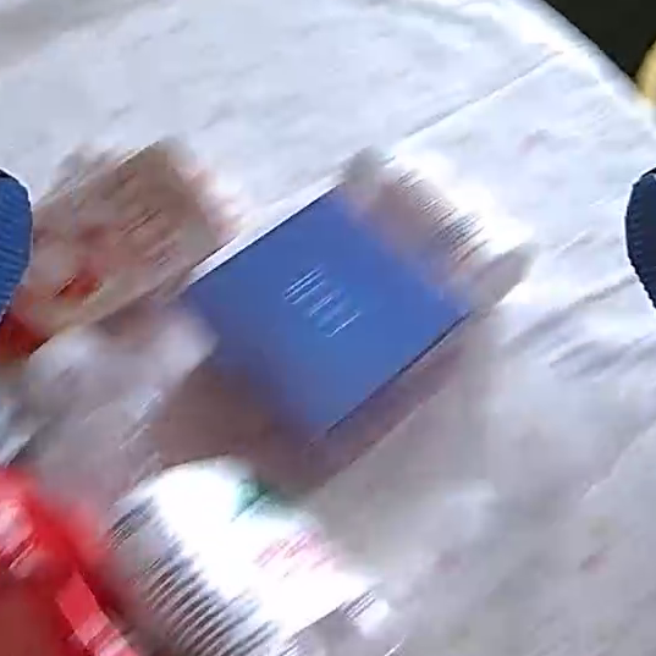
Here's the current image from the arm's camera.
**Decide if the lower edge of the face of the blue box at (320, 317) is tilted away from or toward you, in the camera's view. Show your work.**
Normal (right, down, forward): (-0.05, -0.45, -0.89)
Result: Toward me

